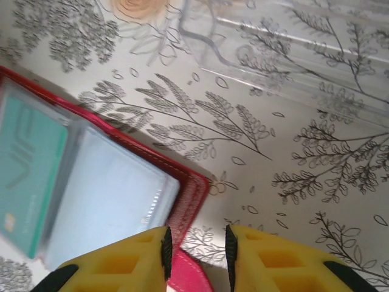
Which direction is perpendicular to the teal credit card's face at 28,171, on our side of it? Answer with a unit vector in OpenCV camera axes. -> (-0.34, 0.07, -0.94)
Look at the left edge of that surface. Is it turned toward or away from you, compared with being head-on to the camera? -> away
